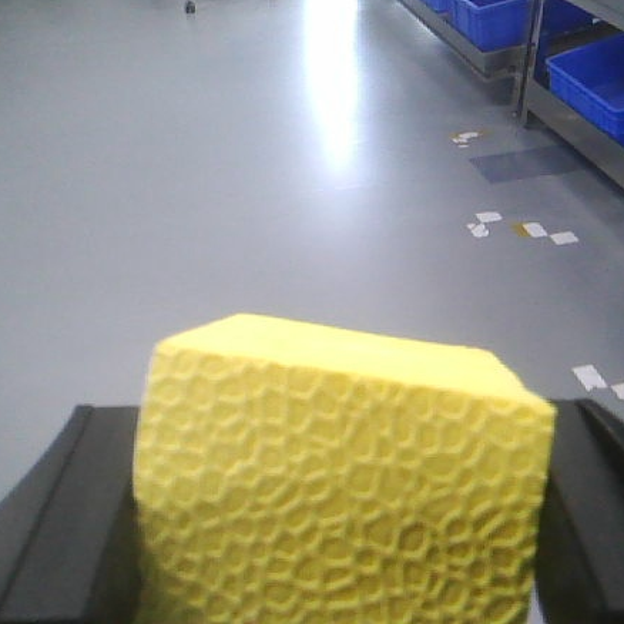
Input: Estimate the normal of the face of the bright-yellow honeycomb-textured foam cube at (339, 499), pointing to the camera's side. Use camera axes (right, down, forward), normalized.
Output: [-0.02, 0.18, -0.98]
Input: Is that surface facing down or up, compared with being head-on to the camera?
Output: down
